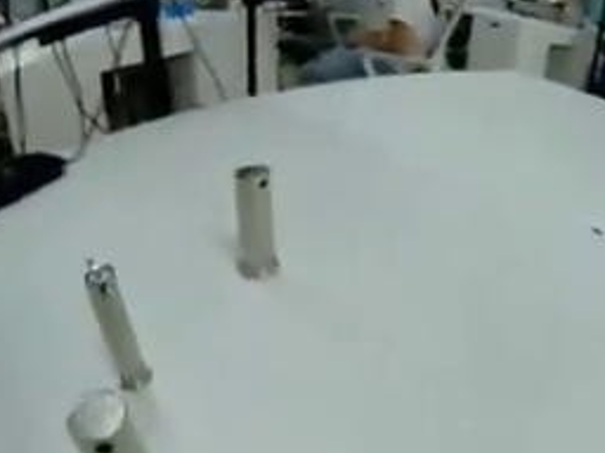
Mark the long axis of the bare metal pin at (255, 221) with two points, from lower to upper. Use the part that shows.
(259, 277) and (251, 165)
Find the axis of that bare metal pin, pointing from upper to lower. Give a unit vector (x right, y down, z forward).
[0.02, 0.88, 0.47]
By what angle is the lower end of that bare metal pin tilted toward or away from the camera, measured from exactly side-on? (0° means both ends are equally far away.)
28 degrees away from the camera
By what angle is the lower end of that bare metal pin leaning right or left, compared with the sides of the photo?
4 degrees right
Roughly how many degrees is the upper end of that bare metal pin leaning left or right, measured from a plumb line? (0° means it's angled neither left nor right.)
0 degrees
